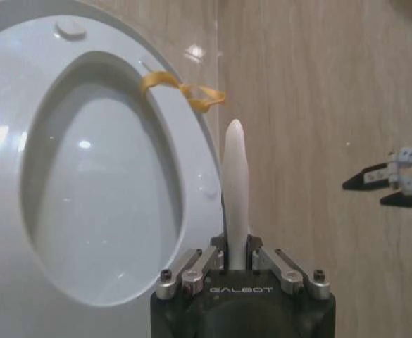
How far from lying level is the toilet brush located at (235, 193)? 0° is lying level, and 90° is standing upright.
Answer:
18°
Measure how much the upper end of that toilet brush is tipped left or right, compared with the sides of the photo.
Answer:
left by 2°
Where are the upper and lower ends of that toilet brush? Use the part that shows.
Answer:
(233, 119) and (238, 270)
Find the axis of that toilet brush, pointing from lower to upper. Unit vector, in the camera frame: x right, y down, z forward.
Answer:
[-0.04, -1.00, 0.04]
